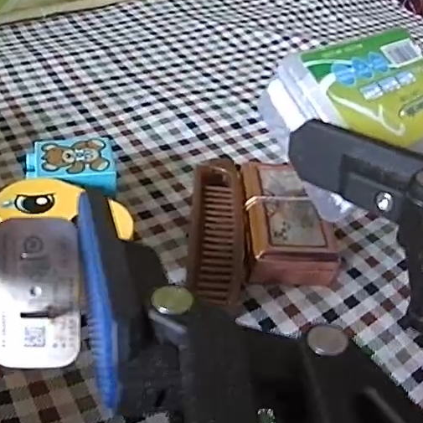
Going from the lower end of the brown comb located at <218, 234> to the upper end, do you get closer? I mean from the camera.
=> no
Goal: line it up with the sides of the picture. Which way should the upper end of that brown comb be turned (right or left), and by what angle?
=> turn it 1 degree left
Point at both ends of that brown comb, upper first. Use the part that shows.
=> <217, 159> and <215, 308>
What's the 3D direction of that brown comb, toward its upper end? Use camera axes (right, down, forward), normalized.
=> (0.00, -0.64, 0.77)
